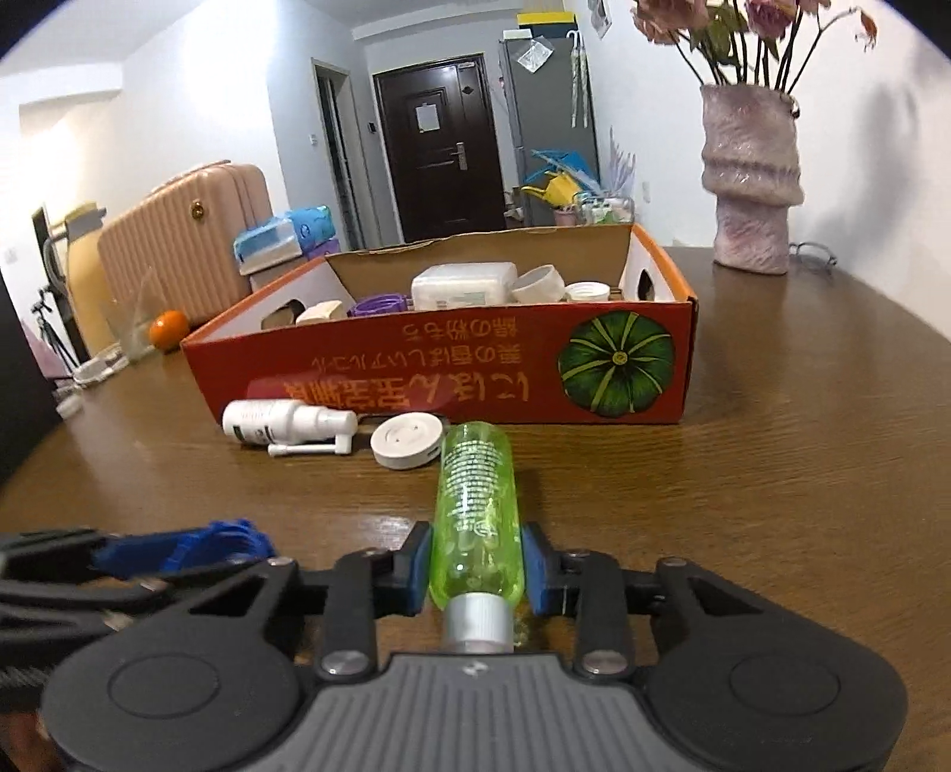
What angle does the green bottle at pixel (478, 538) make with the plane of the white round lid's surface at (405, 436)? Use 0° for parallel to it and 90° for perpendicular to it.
4°
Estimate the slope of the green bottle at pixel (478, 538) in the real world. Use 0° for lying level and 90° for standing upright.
0°
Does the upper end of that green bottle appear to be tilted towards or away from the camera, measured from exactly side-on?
Away
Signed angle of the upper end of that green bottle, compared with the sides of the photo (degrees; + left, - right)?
2
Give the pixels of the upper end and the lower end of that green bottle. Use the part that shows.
(475, 422) and (481, 653)
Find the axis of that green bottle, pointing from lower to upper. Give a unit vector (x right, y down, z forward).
[-0.01, -0.49, 0.87]
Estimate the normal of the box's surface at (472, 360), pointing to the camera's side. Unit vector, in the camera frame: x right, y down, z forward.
[-0.20, 0.53, -0.83]
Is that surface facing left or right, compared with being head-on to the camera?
Left
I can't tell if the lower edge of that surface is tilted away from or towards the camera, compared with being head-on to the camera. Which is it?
Away
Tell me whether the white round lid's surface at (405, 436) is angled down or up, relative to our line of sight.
Up
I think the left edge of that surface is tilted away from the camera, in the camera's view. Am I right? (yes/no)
Yes
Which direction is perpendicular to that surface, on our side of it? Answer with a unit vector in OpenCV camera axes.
[-0.16, -0.83, -0.54]
